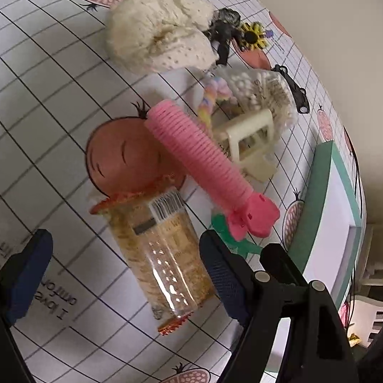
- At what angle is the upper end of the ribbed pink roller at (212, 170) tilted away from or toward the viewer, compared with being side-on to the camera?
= 6° toward
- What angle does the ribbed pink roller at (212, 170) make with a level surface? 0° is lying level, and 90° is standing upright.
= 13°
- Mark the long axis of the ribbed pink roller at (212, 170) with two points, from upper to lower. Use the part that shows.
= (150, 109) and (268, 235)
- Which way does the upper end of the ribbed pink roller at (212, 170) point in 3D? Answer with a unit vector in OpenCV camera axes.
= x=-0.69, y=-0.72, z=-0.09
